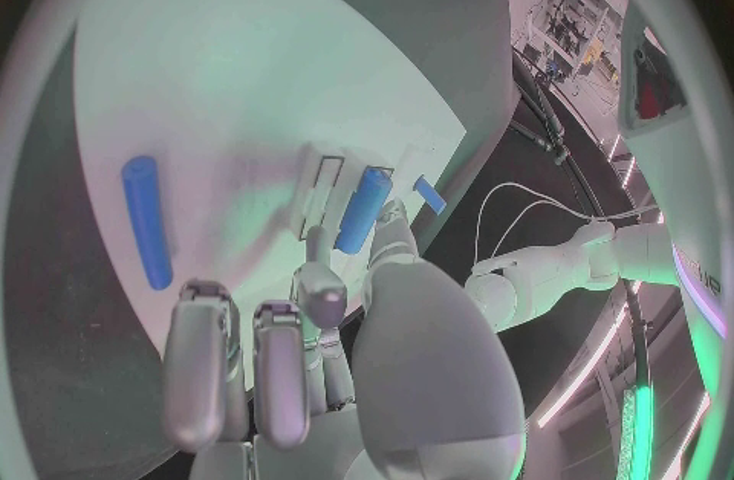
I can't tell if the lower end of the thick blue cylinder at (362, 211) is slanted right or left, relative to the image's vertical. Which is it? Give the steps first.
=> Ends: lower (343, 252); upper (381, 169)
Result: Left.
